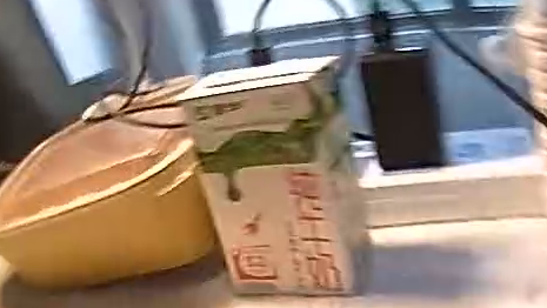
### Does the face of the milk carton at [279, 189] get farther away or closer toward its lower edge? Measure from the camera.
farther away

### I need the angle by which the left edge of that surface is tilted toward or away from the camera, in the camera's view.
24° away from the camera

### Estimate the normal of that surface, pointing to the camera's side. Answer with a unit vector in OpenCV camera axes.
[-0.39, 0.36, -0.85]

